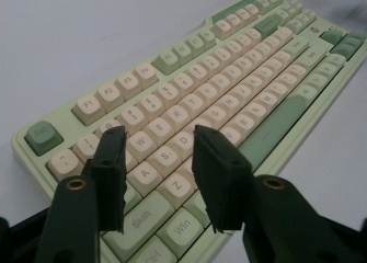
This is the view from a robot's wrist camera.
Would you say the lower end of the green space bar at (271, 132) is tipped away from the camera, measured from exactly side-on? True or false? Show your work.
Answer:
Ends: lower (243, 162); upper (301, 97)
Axis, upper to lower (right, down, forward): x=-0.62, y=0.53, z=-0.58
Result: False
